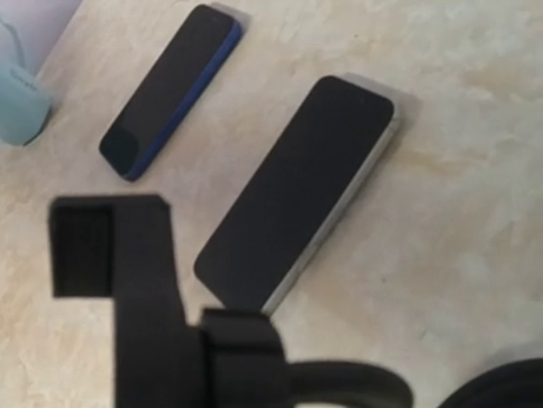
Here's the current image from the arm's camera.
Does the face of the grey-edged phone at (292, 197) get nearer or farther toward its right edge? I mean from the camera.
Nearer.
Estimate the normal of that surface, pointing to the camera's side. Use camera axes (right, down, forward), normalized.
[-0.61, -0.40, -0.68]
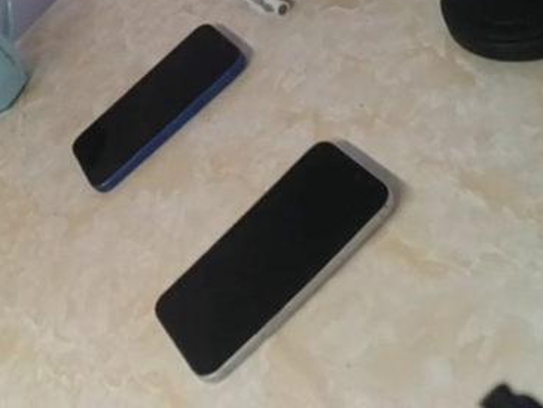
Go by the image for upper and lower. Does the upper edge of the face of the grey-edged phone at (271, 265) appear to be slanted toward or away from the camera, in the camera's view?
Away.
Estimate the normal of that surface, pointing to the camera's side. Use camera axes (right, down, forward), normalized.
[-0.46, -0.49, -0.74]
